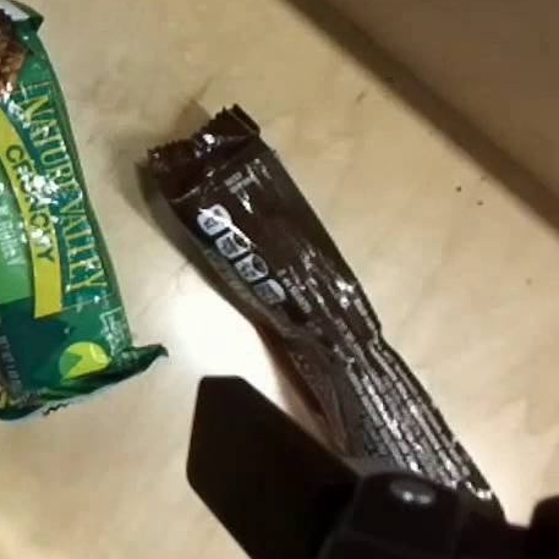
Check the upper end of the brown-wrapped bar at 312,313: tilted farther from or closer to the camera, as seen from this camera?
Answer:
Closer.
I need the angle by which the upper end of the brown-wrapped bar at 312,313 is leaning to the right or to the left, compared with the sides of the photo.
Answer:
Left by 35 degrees.
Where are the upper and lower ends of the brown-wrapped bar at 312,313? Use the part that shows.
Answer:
182,130 and 460,523
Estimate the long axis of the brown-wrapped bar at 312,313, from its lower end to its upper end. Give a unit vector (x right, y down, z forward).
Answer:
(-0.52, -0.83, -0.22)
